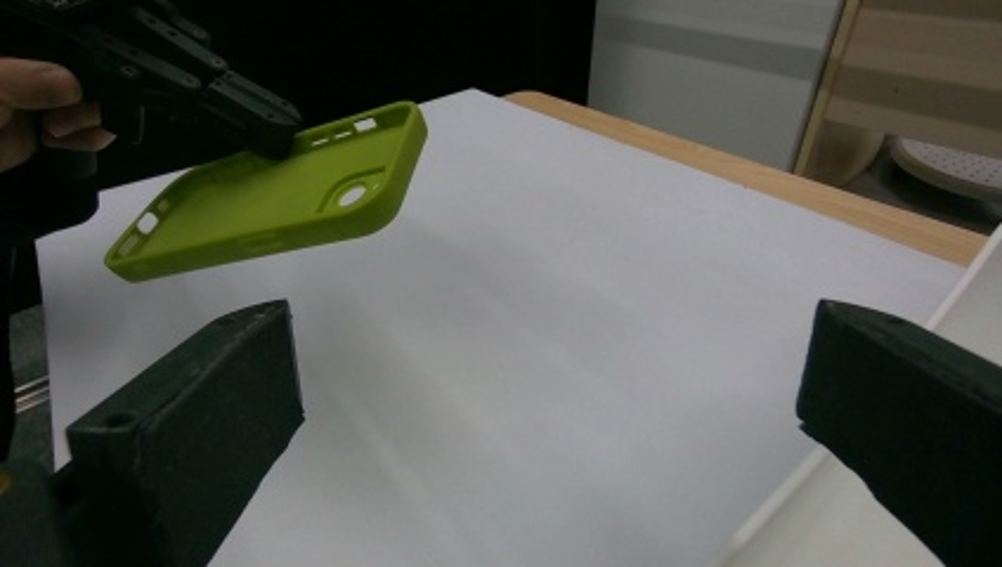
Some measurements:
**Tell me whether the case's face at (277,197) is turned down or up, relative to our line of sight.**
Up.

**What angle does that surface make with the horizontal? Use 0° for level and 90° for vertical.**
19 degrees.

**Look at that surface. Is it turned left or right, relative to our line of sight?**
Left.

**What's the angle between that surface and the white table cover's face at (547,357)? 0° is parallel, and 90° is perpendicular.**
19 degrees.

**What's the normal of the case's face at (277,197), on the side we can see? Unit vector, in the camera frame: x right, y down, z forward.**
(-0.34, -0.66, -0.67)

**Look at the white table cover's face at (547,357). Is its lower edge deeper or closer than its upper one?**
Closer.

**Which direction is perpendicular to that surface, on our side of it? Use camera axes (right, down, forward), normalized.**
(-0.05, -0.80, -0.60)

